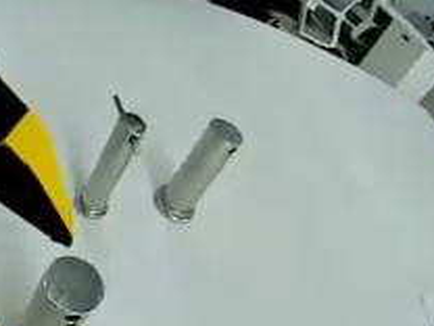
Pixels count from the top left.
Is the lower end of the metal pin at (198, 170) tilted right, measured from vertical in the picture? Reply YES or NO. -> NO
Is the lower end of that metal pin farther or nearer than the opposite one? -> farther
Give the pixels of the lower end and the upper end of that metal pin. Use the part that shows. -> (165, 216) and (230, 124)
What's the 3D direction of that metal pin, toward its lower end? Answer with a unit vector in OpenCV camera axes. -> (-0.51, 0.68, 0.52)
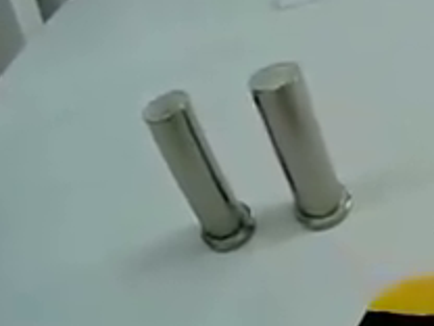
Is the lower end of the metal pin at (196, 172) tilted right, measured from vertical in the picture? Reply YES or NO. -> YES
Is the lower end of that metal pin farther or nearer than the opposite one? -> farther
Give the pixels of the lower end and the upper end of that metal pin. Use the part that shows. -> (237, 246) and (161, 95)
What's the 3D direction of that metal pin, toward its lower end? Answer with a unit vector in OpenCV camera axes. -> (0.37, 0.77, 0.53)
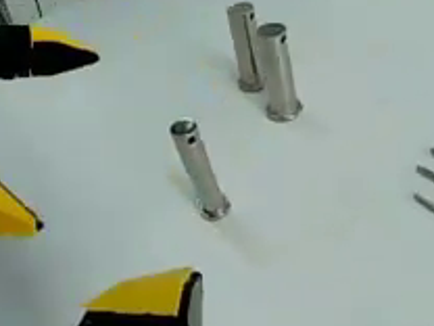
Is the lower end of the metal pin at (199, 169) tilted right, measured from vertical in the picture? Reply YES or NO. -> YES
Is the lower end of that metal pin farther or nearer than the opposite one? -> farther
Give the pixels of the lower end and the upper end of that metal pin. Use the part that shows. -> (218, 218) and (181, 119)
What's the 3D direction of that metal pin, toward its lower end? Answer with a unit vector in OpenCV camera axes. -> (0.23, 0.70, 0.68)
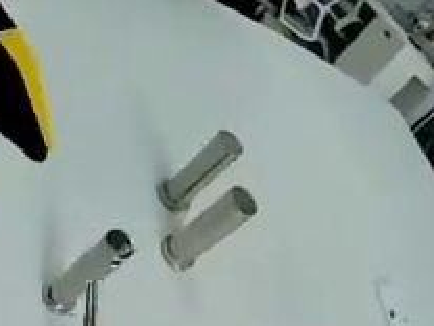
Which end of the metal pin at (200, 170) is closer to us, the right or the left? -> right
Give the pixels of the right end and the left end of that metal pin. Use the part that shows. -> (235, 136) and (164, 204)
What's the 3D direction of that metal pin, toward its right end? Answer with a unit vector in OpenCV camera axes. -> (0.63, -0.59, -0.51)
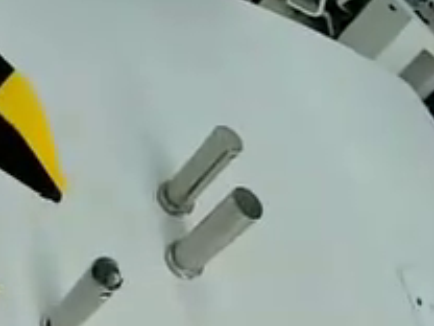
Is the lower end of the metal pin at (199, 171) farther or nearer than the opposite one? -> farther
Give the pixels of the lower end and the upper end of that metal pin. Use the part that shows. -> (163, 209) and (235, 132)
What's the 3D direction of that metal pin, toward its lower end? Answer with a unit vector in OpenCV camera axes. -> (-0.58, 0.60, 0.55)
